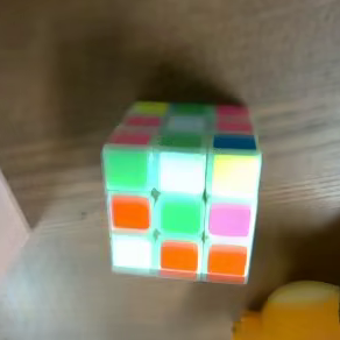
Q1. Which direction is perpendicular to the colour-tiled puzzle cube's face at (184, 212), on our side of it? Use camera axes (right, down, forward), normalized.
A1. x=-0.11, y=0.43, z=-0.90

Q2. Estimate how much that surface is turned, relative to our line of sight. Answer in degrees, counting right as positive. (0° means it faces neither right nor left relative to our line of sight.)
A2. -5

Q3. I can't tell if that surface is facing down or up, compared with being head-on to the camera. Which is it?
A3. Down.

